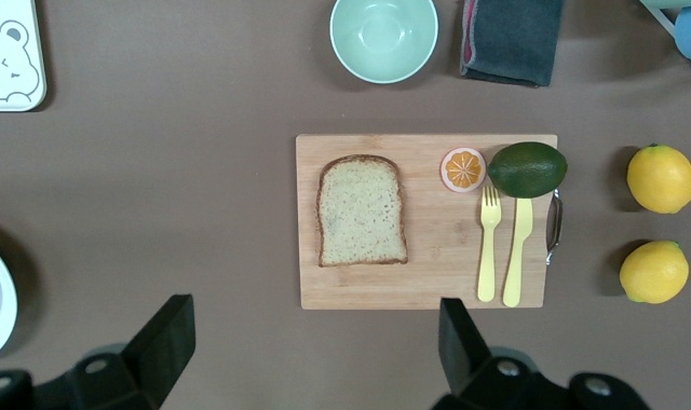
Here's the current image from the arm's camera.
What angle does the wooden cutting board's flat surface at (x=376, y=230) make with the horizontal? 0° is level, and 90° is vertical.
1 deg
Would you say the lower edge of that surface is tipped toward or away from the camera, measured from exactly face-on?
away
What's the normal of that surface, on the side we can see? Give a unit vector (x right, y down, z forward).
x=-0.01, y=0.30, z=-0.95
